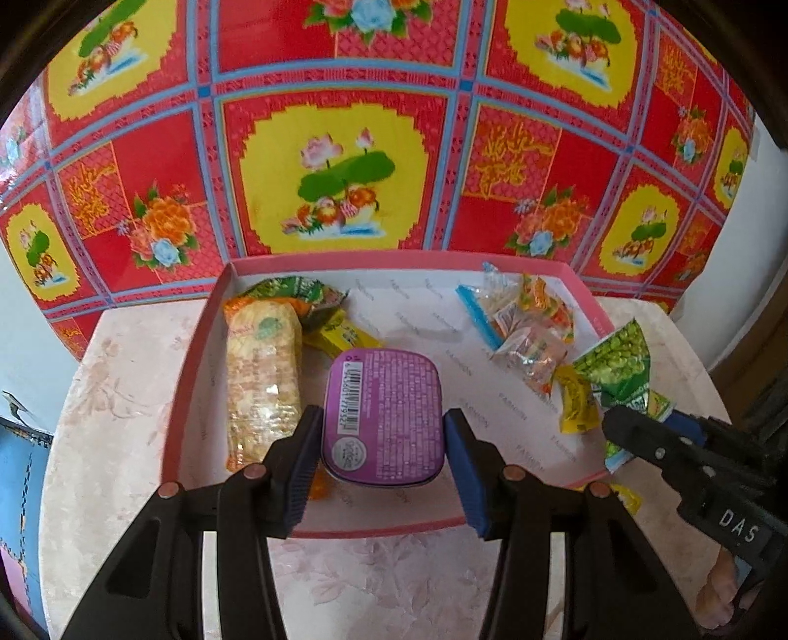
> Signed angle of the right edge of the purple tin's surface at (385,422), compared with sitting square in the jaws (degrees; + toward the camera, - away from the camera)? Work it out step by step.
Normal (right, down, forward): [0.11, -0.63, -0.77]
Line between the fingertips: [1.00, 0.01, 0.05]
Result: -4
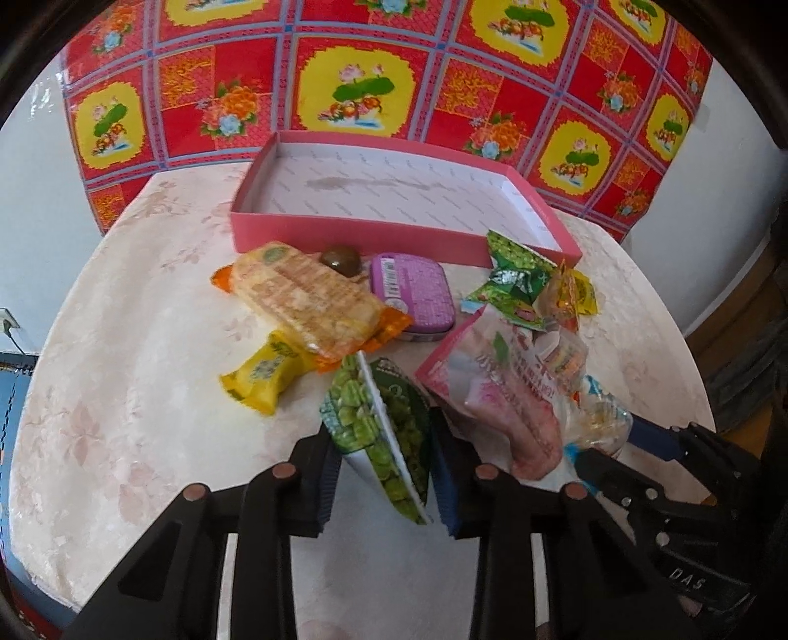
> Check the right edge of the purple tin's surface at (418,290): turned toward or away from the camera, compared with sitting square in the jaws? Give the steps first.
Normal (right, down, forward): [0.24, -0.59, -0.77]
Line between the fingertips: [1.00, 0.01, 0.05]
Result: away
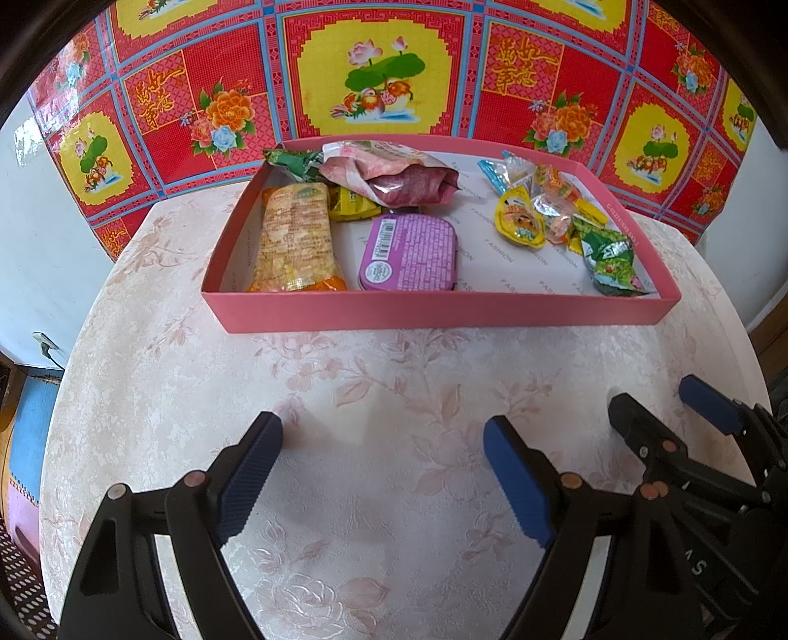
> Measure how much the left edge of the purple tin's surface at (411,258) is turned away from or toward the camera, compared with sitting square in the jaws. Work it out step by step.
Normal (right, down, forward): [0.00, -0.43, -0.90]
Line between the fingertips: [1.00, 0.01, 0.05]
Result: 3 deg away
